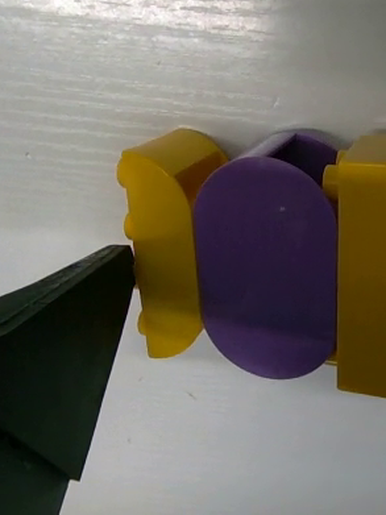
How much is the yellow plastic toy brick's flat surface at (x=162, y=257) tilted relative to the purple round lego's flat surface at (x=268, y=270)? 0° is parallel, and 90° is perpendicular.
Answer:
4°.
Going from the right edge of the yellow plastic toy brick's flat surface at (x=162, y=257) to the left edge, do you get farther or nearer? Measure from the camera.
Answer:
Farther.
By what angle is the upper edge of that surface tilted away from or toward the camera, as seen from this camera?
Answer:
Toward the camera by 26°.
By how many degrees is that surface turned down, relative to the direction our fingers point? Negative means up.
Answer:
-32
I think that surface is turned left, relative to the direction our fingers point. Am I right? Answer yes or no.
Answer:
Yes.
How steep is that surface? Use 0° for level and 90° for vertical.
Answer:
13°.
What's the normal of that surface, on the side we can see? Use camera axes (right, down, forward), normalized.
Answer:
x=-0.42, y=0.39, z=-0.82
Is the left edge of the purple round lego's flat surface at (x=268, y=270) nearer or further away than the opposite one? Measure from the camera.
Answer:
Further away.
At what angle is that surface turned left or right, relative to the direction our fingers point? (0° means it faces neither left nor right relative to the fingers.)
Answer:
Left by 13°.
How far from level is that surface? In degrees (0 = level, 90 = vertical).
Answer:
9°.
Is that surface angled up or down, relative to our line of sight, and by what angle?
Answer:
Down by 25°.
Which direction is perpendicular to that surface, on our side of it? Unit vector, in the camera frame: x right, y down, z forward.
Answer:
x=-0.36, y=0.38, z=-0.85
